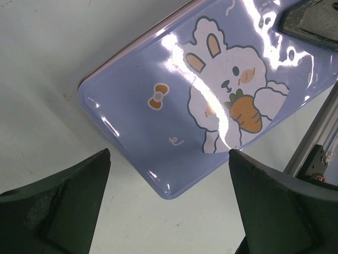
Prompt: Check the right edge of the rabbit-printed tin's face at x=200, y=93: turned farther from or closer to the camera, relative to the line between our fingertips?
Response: farther

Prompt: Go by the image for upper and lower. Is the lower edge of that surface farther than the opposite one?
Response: yes

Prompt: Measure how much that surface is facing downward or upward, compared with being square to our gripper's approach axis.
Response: 31° up

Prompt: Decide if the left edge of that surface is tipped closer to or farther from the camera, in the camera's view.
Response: closer

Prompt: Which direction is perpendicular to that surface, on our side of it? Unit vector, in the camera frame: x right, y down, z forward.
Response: (0.25, 0.32, -0.92)

